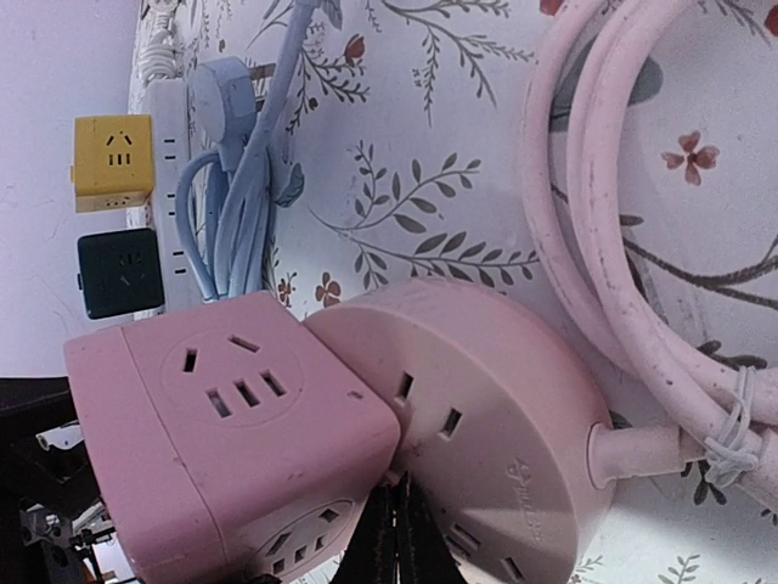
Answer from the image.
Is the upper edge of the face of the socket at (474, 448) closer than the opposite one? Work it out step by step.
Normal (right, down, forward): [-0.65, 0.20, -0.73]
Result: yes
